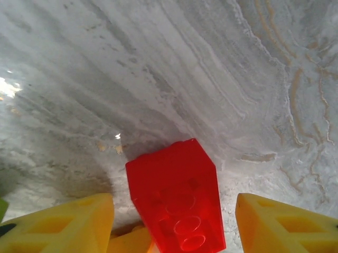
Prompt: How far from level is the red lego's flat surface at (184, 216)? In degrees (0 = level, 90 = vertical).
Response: 4°

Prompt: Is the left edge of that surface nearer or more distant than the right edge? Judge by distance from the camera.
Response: nearer

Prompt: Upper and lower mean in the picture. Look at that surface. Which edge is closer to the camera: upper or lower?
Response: upper

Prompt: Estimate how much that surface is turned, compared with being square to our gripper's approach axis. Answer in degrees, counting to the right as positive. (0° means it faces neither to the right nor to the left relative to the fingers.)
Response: 17

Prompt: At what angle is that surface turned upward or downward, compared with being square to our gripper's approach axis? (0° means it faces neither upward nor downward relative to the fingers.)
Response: 2° down

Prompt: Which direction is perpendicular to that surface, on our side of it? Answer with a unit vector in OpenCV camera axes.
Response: (0.26, 0.44, -0.86)

